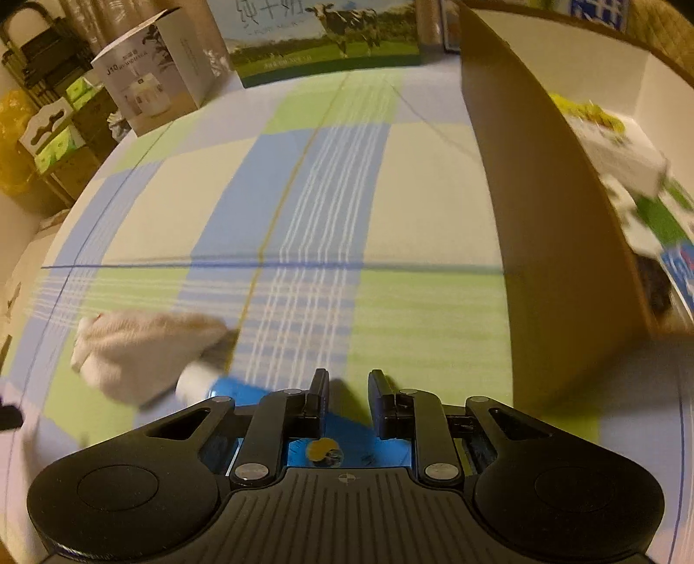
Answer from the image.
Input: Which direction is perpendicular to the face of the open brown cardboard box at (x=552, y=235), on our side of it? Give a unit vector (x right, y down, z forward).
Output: x=-0.97, y=0.00, z=0.26
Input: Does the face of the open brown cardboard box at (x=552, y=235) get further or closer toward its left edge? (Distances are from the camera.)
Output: further
